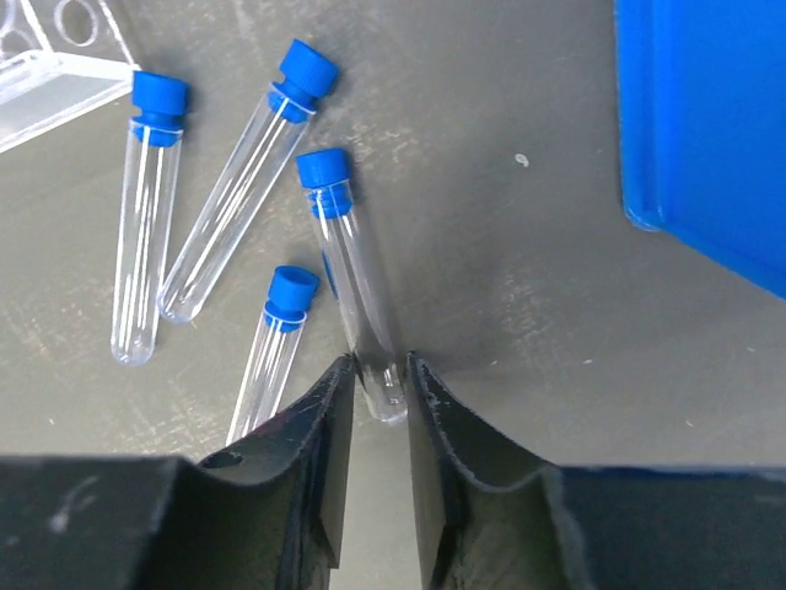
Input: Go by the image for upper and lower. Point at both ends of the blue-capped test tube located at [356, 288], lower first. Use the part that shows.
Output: [394, 423] and [318, 151]
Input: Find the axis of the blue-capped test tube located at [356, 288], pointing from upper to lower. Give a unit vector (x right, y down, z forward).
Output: x=0.22, y=0.90, z=0.37
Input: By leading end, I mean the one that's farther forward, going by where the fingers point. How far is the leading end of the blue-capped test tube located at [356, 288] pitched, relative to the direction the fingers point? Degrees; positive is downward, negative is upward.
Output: -63
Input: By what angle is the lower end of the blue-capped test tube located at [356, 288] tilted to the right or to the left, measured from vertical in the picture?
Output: Right by 16 degrees
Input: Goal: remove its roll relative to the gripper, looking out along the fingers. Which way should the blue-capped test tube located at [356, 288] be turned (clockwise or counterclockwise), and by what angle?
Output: Turn it CW by 15 degrees
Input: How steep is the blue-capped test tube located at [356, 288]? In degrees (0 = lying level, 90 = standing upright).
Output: 3 degrees
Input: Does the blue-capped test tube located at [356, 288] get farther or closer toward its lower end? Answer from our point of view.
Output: Farther
